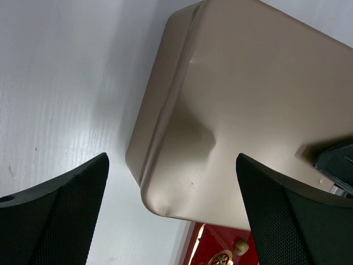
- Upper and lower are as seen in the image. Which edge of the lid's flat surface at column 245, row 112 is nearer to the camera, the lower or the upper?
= the upper edge
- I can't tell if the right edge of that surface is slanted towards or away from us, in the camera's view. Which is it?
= away
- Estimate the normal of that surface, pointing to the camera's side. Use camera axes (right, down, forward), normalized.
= (0.22, 0.26, -0.94)
